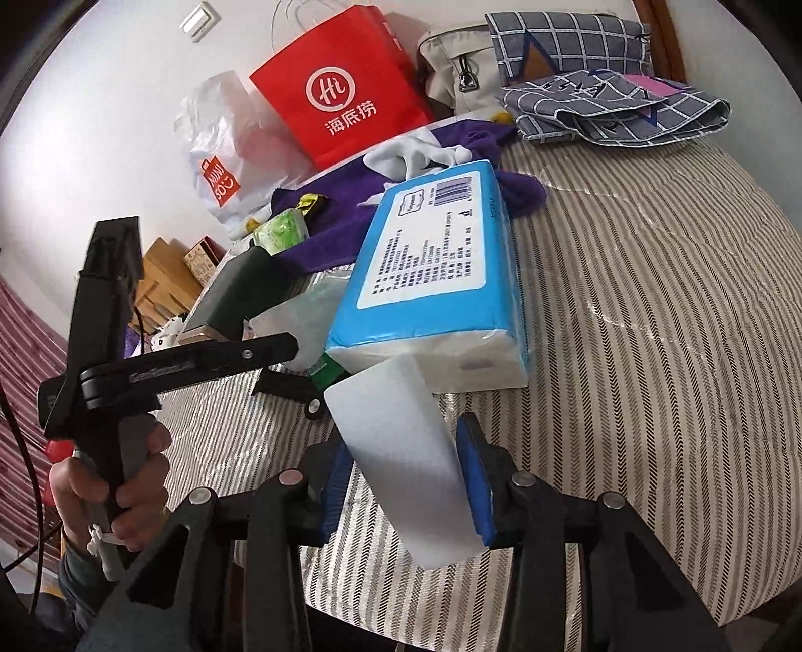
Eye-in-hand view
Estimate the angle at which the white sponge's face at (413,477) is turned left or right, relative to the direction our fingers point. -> Left by 5°
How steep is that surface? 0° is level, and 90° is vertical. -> 40°
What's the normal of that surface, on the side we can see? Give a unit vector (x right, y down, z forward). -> [-0.10, -0.06, -0.99]
